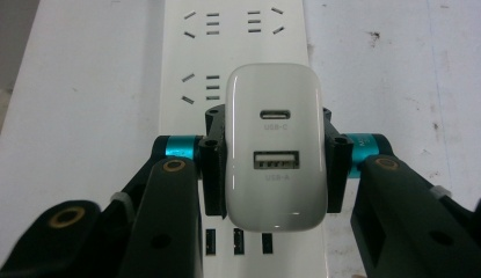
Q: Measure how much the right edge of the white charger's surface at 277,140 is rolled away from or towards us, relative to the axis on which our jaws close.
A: towards by 3 deg
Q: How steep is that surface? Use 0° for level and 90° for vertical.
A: 1 deg
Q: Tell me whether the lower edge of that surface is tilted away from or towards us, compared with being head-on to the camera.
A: towards
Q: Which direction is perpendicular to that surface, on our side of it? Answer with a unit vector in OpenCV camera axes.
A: (-0.06, -0.23, -0.97)
